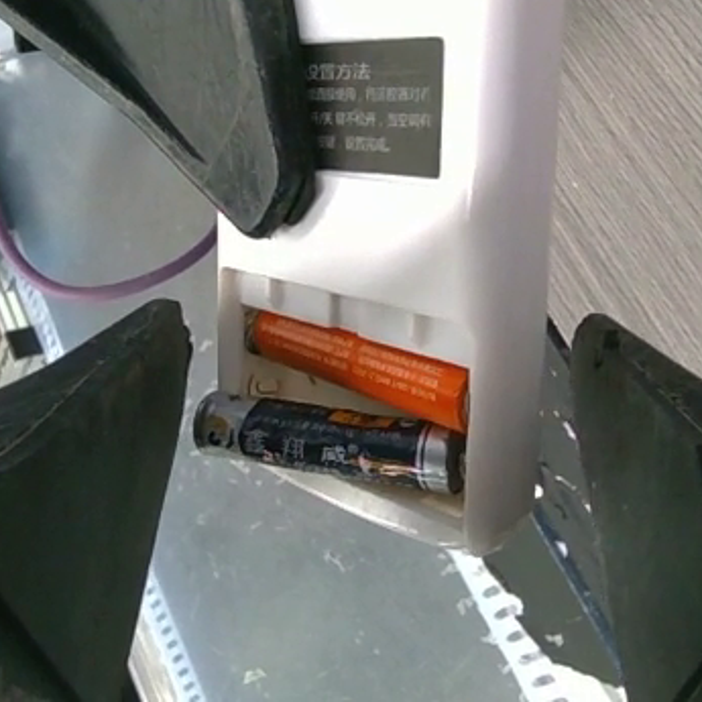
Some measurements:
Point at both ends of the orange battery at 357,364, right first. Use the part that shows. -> 473,404 and 241,324
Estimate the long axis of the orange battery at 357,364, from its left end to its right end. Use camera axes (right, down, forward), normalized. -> x=0.71, y=0.24, z=-0.67
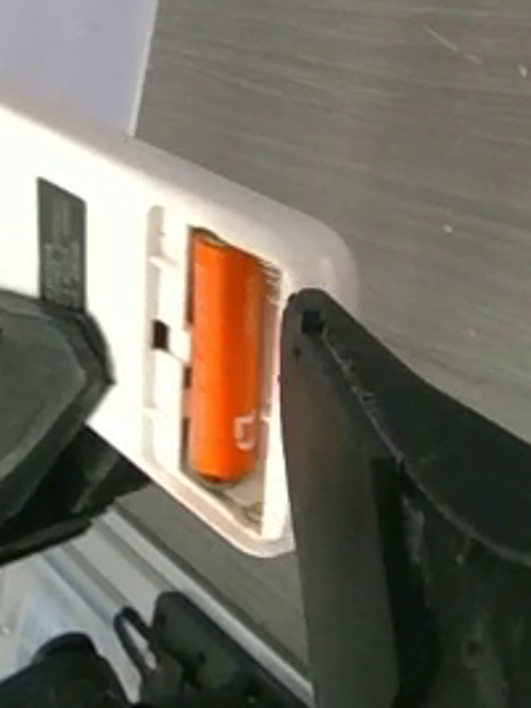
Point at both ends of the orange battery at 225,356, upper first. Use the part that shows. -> 232,234 and 218,482
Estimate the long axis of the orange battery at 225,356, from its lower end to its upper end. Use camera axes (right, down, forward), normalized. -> x=0.07, y=-0.91, z=-0.42
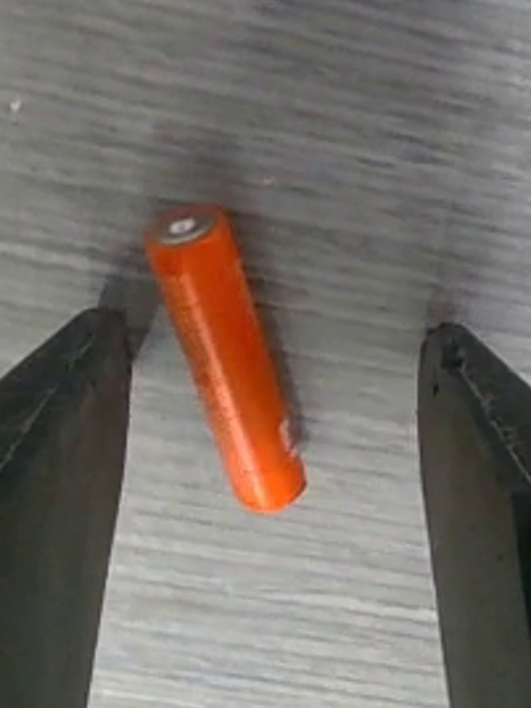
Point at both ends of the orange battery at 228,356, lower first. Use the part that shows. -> 277,509 and 180,206
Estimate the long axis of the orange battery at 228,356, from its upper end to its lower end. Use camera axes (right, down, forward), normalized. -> x=0.25, y=0.81, z=0.53
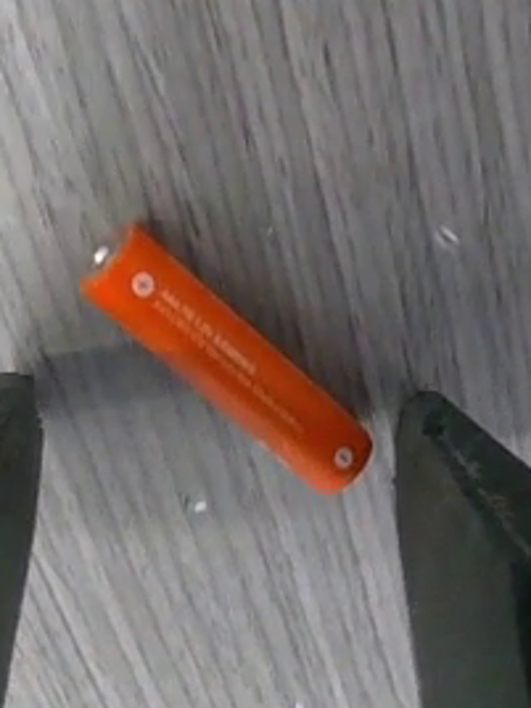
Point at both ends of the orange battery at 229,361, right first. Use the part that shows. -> 359,473 and 100,250
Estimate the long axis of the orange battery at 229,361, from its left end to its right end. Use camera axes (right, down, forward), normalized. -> x=0.69, y=0.61, z=0.39
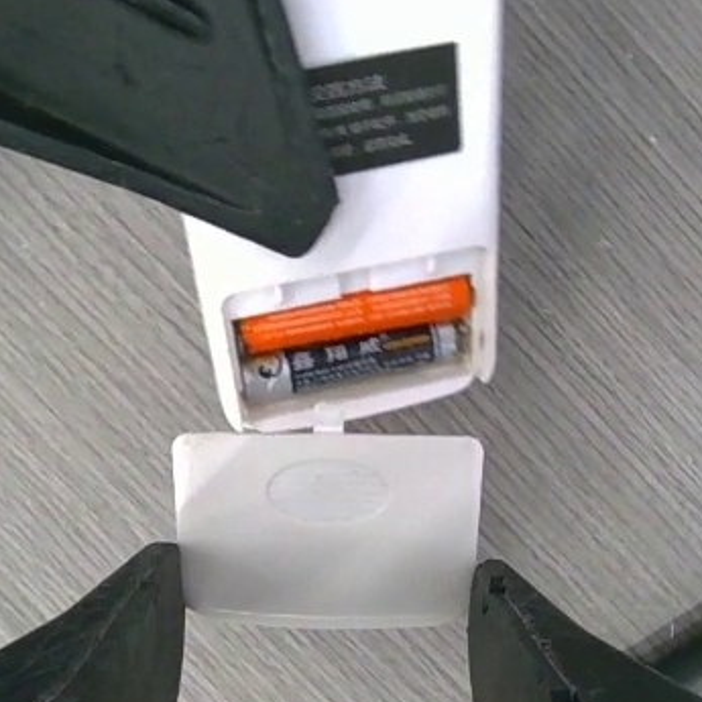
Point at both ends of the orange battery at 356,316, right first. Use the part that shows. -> 471,294 and 241,338
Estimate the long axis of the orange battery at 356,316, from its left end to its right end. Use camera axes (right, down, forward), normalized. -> x=0.96, y=-0.19, z=0.19
